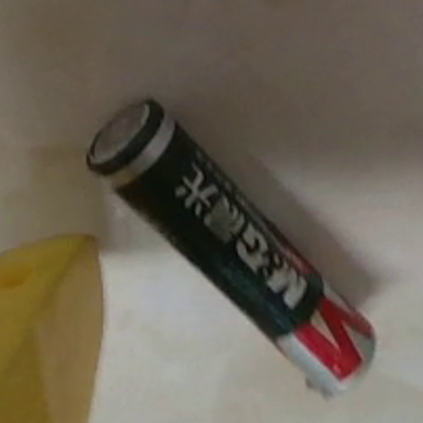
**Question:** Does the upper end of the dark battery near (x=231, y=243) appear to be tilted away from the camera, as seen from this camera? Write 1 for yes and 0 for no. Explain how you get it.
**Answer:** Ends: upper (x=111, y=120); lower (x=360, y=375)
Axis, lower to upper (right, down, forward): (-0.62, -0.62, -0.49)
Result: 0

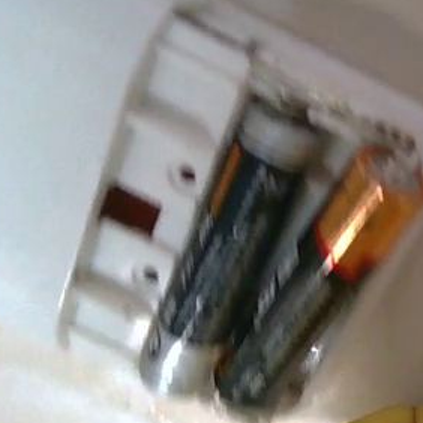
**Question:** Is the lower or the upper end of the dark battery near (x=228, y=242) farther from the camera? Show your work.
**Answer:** Ends: upper (x=291, y=103); lower (x=160, y=392)
Axis, lower to upper (right, down, forward): (0.34, -0.81, -0.48)
Result: Lower.

